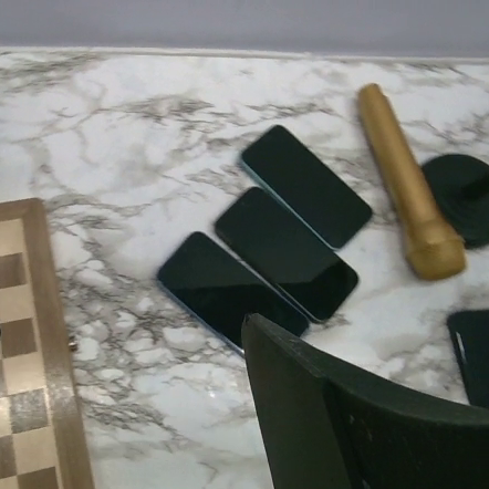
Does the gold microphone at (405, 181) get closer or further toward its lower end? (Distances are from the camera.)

Closer.

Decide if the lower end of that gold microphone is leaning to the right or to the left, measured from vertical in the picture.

Right.

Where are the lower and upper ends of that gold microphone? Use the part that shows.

(447, 277) and (363, 87)

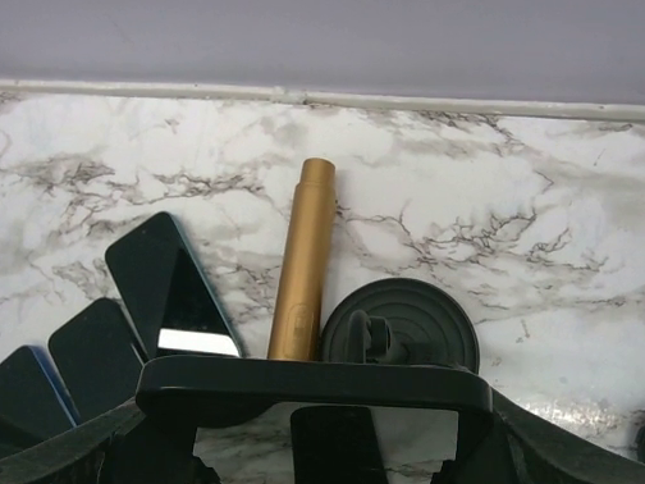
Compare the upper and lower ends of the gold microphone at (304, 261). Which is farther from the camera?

The upper end.

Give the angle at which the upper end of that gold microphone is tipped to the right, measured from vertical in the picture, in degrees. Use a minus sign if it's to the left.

10

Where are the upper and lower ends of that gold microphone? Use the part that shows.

(322, 159) and (288, 361)

